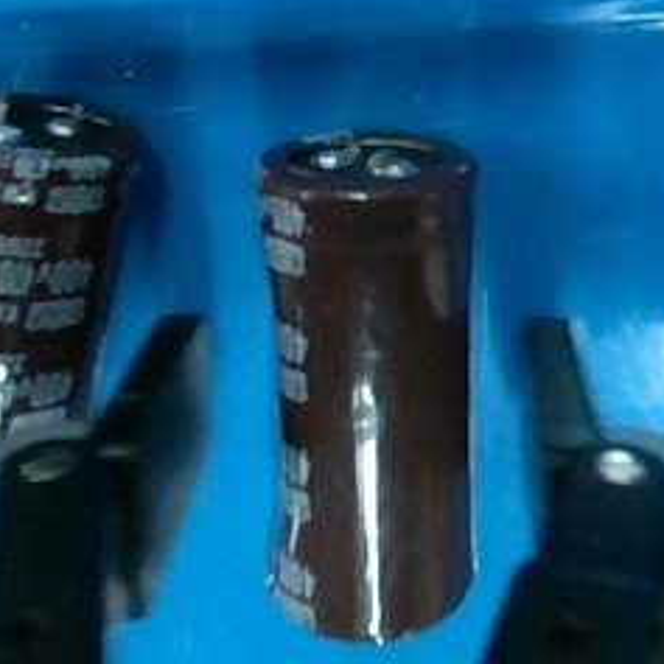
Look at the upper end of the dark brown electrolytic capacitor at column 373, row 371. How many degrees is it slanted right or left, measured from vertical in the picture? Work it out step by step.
Ends: upper column 366, row 132; lower column 380, row 643
Result: left by 2 degrees

